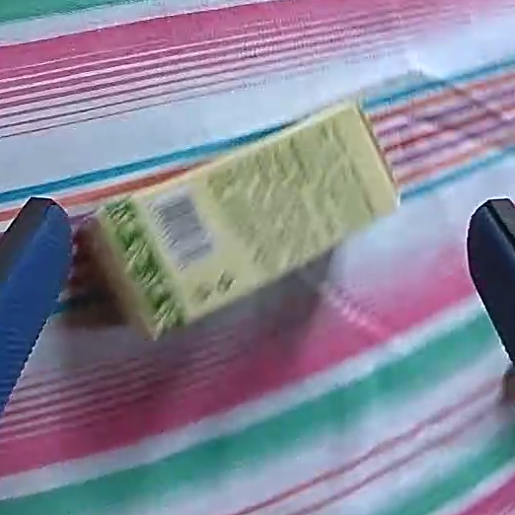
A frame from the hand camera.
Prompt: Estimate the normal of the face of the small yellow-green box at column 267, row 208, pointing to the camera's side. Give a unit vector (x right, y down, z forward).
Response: [0.36, 0.02, -0.93]

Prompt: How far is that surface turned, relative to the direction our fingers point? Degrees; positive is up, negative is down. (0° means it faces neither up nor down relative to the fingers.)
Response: 35

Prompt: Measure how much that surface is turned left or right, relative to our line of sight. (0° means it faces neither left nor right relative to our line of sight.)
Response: 22 degrees right.

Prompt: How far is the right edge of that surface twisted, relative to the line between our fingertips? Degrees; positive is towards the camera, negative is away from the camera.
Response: -21

